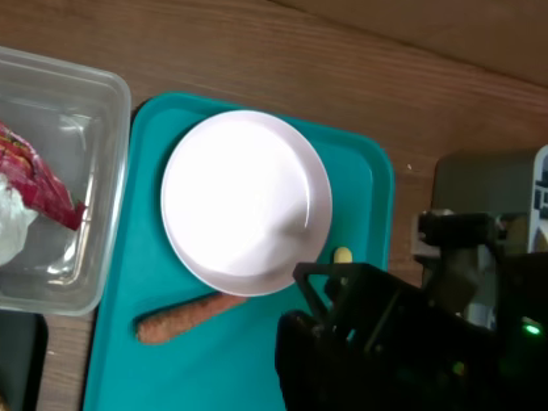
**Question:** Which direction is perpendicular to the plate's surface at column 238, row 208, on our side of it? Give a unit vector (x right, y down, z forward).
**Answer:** (0.51, -0.03, -0.86)

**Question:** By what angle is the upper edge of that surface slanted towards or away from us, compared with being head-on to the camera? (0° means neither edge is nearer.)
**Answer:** Away from us by 1°

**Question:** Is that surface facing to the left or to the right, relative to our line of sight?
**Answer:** To the right

